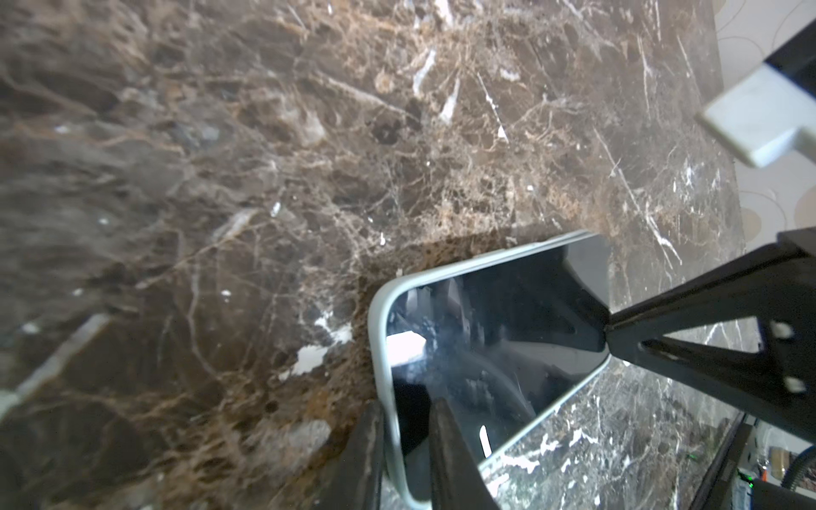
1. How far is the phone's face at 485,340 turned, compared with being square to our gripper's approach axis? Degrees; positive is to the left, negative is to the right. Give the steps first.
Normal (right, down, forward): [0.53, -0.05, -0.85]
Fingers: [-0.02, -0.45, 0.89]
Result: -34
